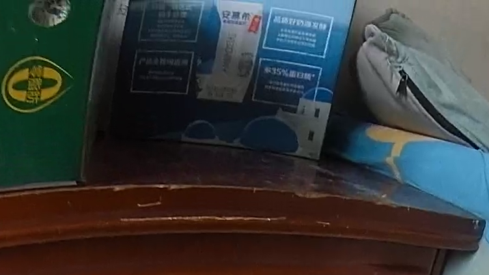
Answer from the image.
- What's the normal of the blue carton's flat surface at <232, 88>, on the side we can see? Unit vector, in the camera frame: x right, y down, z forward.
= (-0.09, 0.07, -0.99)
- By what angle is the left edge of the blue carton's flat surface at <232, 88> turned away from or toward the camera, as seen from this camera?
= away by 7°
